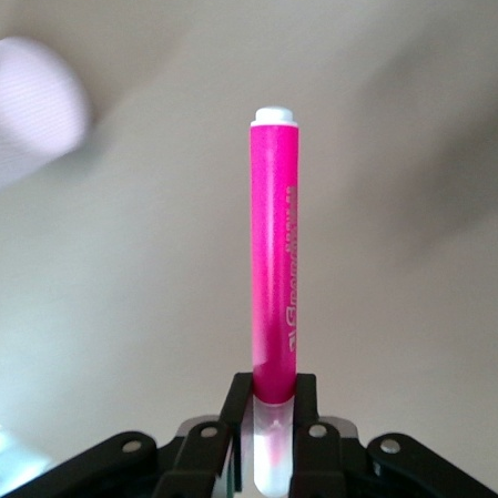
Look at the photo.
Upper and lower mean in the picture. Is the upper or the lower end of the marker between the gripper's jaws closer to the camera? upper
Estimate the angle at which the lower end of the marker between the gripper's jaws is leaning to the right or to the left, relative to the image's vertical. 0 degrees
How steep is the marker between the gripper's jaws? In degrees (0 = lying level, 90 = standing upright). 23 degrees
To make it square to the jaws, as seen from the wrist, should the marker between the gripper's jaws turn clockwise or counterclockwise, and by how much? turn it CCW by 2 degrees
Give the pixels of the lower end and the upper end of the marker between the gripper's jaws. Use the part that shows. [274, 496] and [275, 106]
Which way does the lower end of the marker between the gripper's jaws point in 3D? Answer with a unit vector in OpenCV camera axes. x=0.01, y=0.97, z=0.24
